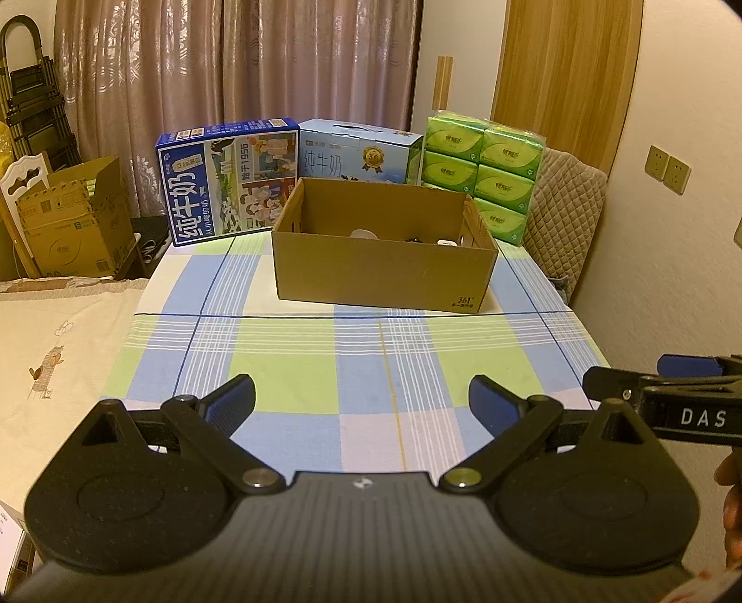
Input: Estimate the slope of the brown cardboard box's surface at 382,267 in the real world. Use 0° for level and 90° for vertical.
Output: 87°.
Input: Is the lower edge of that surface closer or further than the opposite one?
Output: Further.
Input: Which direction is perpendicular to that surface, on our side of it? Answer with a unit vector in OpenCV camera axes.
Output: (-0.02, 0.68, -0.73)
